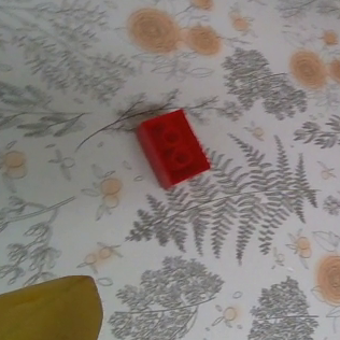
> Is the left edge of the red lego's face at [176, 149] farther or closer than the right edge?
Closer
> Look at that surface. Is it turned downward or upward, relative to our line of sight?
Up
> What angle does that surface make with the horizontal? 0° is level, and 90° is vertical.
6°
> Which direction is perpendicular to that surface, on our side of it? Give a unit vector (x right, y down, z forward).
x=0.20, y=-0.17, z=-0.96
